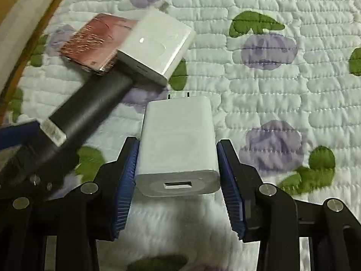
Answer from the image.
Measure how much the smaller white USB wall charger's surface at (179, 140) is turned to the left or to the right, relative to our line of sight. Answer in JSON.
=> {"direction": "left", "degrees": 8}
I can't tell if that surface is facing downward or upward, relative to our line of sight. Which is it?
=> up
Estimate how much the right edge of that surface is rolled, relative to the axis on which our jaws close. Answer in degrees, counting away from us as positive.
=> -7
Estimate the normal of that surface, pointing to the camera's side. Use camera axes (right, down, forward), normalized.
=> [-0.12, -0.61, -0.78]
